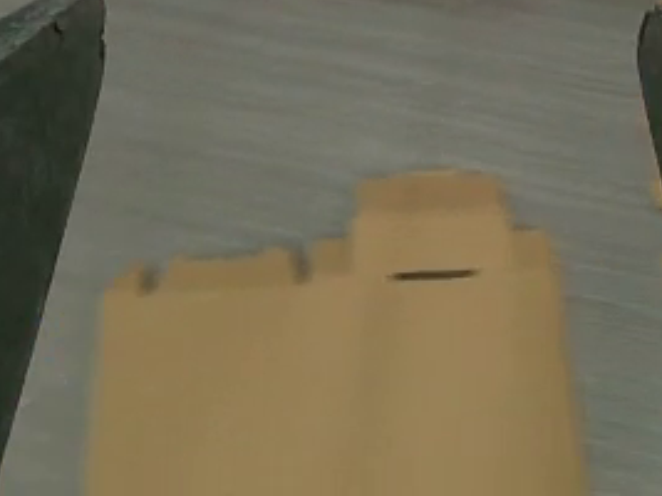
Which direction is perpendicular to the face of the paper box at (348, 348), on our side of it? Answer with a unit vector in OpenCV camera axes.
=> (-0.09, -0.17, -0.98)
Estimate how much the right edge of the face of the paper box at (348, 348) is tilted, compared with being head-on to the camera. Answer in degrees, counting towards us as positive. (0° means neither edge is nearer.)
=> 4
